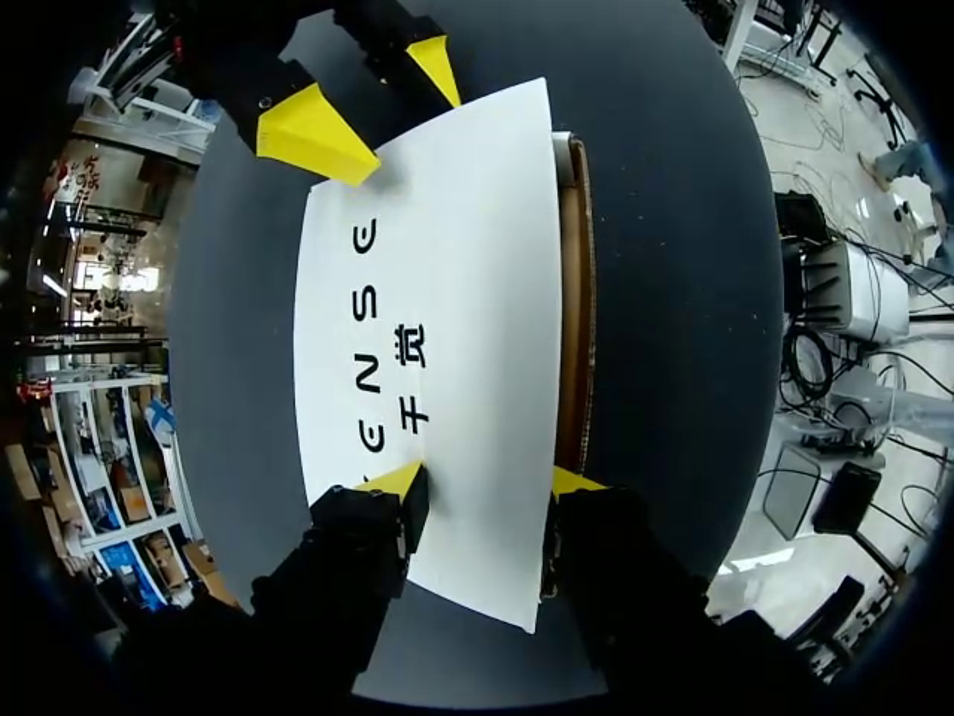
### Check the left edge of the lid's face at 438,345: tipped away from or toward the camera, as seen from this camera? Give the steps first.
Normal (right, down, forward): x=-0.49, y=0.08, z=-0.87
Result: Away.

